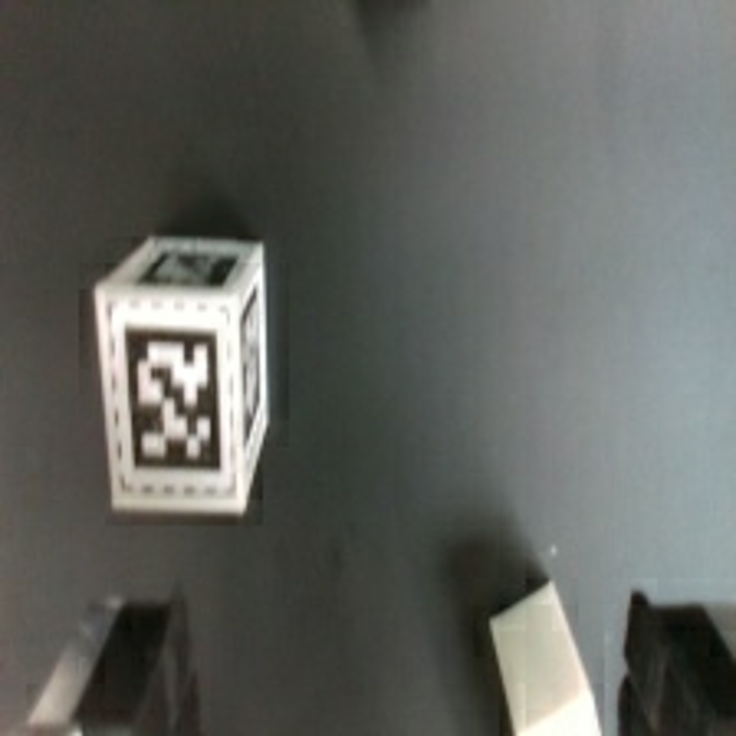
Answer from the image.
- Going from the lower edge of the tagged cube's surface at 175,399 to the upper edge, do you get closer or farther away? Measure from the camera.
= Closer
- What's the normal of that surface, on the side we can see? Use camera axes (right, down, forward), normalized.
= [0.01, 0.33, -0.94]
